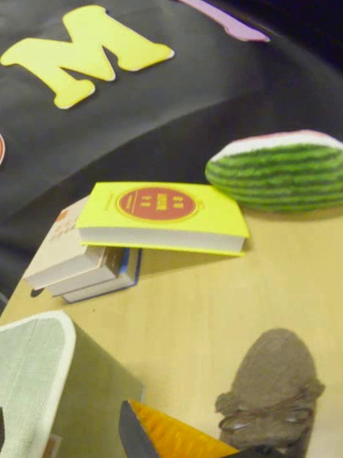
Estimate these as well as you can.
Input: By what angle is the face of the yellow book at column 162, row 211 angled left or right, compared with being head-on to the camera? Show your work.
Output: Normal (right, down, forward): (0.06, -0.81, -0.59)
Result: 3° right
